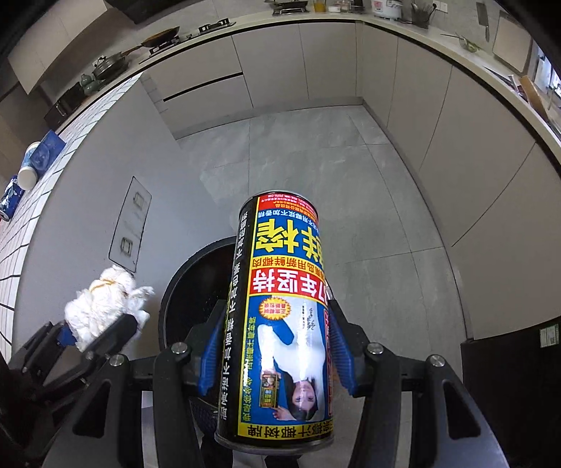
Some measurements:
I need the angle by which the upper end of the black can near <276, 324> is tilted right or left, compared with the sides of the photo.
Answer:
Left by 1°
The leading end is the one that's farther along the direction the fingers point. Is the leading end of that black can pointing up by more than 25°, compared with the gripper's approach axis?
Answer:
Yep
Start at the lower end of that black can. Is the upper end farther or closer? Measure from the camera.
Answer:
Farther
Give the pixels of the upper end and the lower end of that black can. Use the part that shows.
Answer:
<275, 191> and <277, 455>
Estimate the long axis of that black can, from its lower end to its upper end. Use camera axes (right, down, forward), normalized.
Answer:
(-0.02, -0.79, 0.61)
